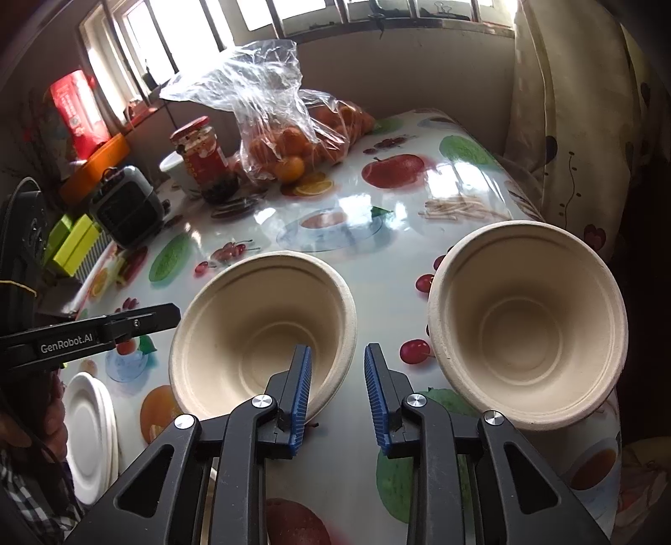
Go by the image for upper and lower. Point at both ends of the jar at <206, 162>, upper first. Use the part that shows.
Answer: <187, 123> and <227, 200>
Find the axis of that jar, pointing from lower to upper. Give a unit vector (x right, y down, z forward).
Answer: (-0.20, -0.63, -0.75)
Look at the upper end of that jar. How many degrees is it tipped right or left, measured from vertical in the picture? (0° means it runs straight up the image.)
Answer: 27° left
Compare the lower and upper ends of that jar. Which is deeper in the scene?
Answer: lower
